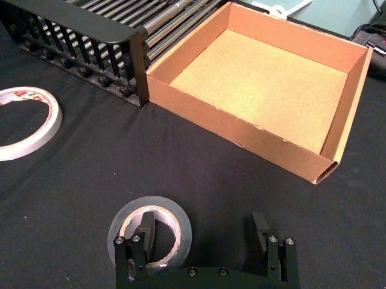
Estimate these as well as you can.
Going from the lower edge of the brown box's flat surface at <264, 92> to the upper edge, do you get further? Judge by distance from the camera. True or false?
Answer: True
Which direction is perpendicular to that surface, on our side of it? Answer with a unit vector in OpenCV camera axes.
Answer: x=0.04, y=-0.57, z=-0.82
